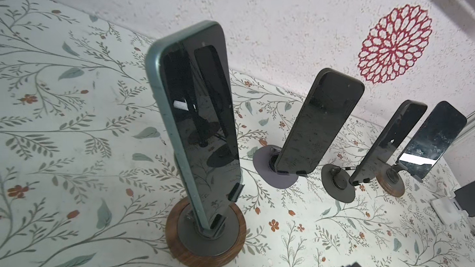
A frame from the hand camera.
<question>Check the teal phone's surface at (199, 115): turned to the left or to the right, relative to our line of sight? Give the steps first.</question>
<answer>Normal (right, down, forward): x=0.91, y=0.19, z=-0.38
Result: To the right.</answer>
